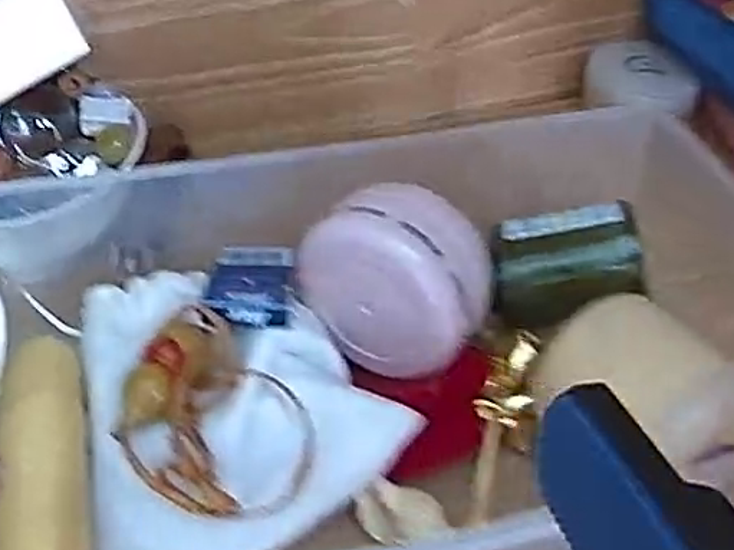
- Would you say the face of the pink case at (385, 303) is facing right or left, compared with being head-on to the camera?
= Left
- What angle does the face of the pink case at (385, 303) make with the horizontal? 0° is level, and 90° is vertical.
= 90 degrees
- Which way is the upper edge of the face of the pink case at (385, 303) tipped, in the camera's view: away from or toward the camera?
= Toward
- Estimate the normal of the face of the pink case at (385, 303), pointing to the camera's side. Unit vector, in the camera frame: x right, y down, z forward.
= [-0.55, 0.52, -0.65]
